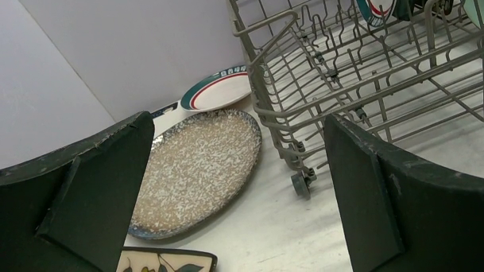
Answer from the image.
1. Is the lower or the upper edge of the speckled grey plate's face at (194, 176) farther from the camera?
upper
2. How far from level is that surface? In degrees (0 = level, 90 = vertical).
2°
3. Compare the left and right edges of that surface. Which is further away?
left
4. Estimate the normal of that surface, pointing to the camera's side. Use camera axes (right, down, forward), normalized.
[-0.41, -0.70, -0.58]
